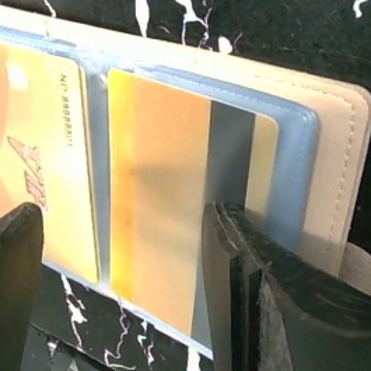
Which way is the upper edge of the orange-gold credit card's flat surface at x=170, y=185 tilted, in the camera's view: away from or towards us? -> Towards.
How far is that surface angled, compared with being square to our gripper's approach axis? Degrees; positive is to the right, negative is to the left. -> -40
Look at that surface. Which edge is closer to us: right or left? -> Right.
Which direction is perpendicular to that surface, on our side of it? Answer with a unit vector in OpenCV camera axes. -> [-0.55, 0.42, -0.72]
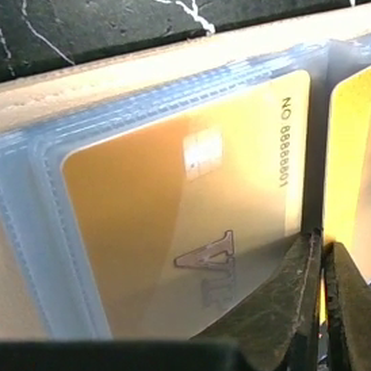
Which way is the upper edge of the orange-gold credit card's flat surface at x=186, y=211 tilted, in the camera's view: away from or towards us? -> Towards.
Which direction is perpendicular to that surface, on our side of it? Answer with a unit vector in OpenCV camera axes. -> [0.47, 0.49, -0.73]
